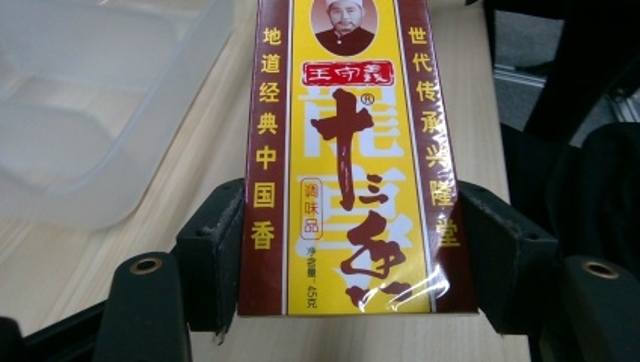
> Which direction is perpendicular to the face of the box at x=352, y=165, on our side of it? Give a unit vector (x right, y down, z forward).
x=0.00, y=-0.37, z=-0.93
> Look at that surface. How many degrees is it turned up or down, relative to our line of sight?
up by 24°
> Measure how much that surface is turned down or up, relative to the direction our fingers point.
up by 39°
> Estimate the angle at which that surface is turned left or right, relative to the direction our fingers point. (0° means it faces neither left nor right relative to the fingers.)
0°
